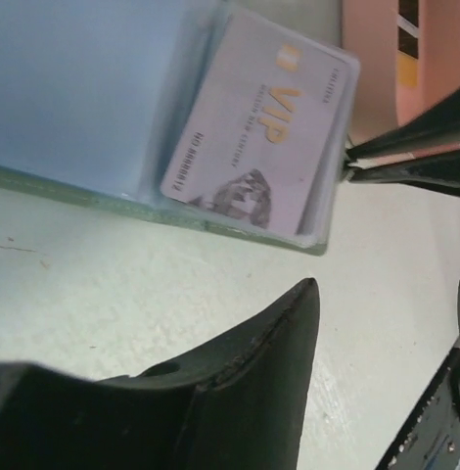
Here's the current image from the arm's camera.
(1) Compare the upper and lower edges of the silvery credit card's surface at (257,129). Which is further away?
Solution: upper
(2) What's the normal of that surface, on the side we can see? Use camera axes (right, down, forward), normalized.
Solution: (0.00, -0.13, -0.99)
